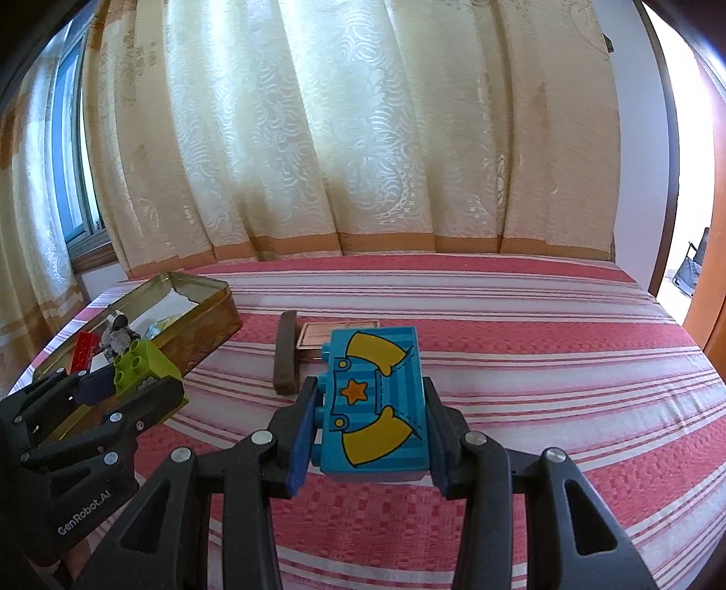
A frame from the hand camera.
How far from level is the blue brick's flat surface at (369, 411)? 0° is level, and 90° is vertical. 15°
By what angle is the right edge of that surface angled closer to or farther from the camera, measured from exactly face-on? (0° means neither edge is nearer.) 5° closer to the camera
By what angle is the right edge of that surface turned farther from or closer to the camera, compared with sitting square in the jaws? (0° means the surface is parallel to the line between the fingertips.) 5° closer to the camera
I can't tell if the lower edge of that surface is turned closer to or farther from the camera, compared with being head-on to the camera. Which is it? Closer to the camera
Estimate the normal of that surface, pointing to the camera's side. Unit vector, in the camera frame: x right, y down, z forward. [-0.10, -0.71, -0.70]
